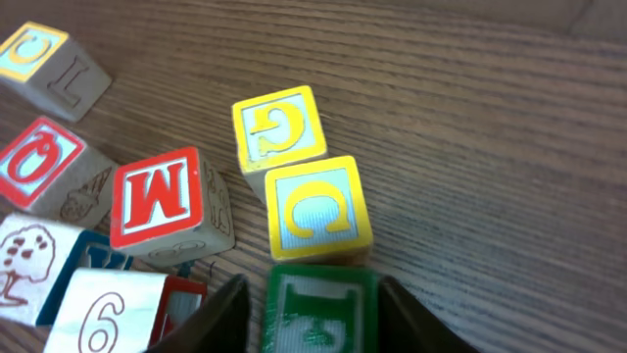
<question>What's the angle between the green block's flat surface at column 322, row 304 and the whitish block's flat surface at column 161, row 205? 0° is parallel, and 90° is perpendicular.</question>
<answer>3°</answer>
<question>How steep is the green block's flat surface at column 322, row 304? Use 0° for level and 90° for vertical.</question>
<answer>2°</answer>
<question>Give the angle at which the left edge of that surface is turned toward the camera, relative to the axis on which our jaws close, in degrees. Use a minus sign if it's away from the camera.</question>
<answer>-5</answer>
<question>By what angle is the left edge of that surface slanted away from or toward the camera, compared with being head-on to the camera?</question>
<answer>away by 3°</answer>
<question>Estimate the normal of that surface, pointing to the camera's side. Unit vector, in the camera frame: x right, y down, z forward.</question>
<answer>x=-0.08, y=-0.45, z=-0.89</answer>
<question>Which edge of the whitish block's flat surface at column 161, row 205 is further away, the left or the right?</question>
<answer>left</answer>
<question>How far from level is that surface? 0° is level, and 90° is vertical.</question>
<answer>1°</answer>
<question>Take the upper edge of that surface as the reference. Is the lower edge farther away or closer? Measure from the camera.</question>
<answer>closer</answer>
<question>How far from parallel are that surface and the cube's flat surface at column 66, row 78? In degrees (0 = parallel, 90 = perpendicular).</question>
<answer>89°</answer>
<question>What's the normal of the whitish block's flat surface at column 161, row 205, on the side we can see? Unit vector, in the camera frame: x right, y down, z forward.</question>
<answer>x=-0.09, y=-0.41, z=-0.91</answer>
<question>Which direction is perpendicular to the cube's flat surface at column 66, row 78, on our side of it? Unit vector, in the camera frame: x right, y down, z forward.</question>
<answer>x=0.90, y=0.35, z=-0.27</answer>
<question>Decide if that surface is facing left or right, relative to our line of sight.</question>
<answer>right</answer>
